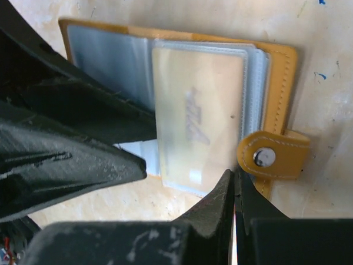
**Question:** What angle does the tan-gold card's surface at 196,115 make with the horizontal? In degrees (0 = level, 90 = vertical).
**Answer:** 15 degrees.

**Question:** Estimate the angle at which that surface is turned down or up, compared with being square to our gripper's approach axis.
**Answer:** Up by 28 degrees.

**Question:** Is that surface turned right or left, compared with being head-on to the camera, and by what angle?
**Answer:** Left by 30 degrees.

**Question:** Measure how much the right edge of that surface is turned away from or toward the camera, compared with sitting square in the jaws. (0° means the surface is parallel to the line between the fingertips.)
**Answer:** Toward by 20 degrees.

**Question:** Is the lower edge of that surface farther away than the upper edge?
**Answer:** Yes.

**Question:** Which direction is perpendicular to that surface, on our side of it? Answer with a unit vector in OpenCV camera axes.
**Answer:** x=-0.55, y=0.32, z=-0.77

